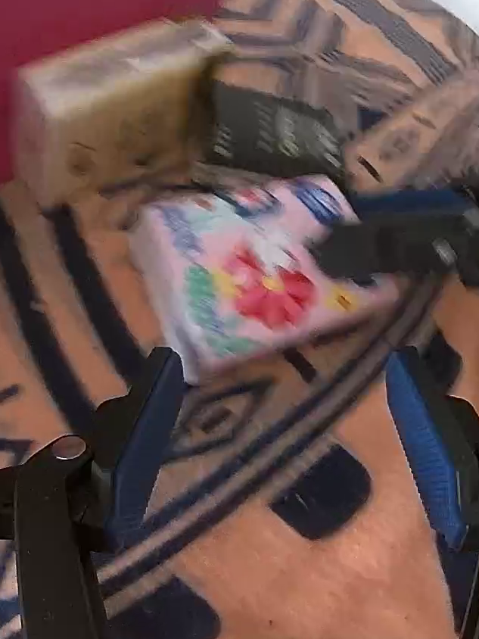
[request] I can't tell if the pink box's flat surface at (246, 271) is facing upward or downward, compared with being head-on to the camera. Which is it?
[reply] up
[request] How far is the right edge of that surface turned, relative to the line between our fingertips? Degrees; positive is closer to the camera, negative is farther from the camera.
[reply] -22
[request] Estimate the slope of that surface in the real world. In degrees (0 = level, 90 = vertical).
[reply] 5°
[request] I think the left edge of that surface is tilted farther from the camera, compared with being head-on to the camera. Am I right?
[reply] nope
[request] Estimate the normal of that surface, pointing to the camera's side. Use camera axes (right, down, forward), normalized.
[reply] [0.31, -0.35, -0.88]
